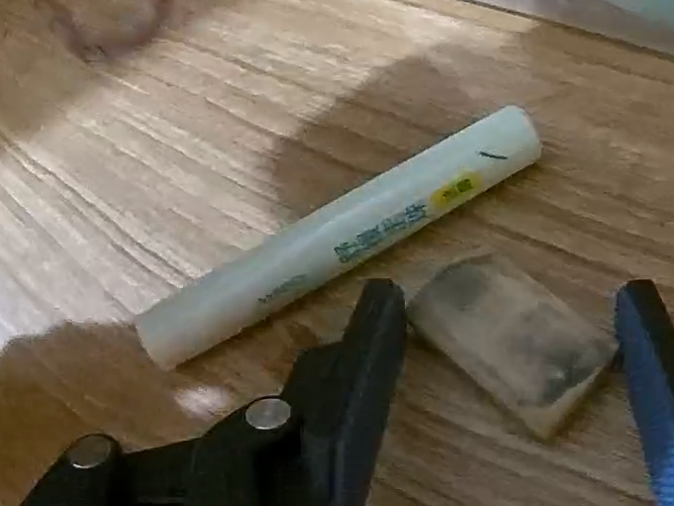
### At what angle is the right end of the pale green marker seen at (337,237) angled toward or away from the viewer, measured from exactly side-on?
Toward by 3°

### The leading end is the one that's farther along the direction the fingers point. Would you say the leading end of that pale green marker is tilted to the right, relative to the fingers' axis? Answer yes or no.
Yes

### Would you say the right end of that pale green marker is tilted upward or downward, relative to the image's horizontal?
Up

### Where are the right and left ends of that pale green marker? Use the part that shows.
(533,123) and (143,350)

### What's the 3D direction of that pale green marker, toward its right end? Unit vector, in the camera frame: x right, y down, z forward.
(0.86, -0.50, -0.06)

